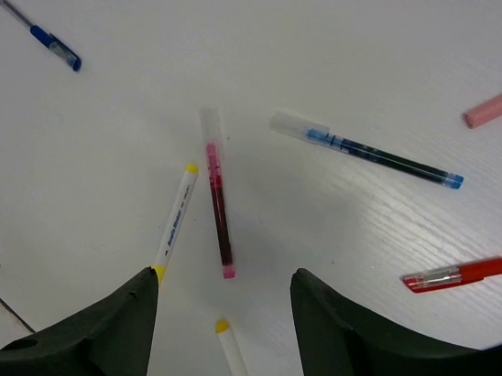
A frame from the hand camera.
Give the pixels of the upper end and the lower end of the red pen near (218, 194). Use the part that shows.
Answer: (208, 108) and (228, 278)
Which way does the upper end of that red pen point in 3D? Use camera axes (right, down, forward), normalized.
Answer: (-0.12, -0.98, 0.12)
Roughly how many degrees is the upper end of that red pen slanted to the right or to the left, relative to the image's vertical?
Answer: to the left by 7°
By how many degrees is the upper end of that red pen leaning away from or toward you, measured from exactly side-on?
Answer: away from me by 7°
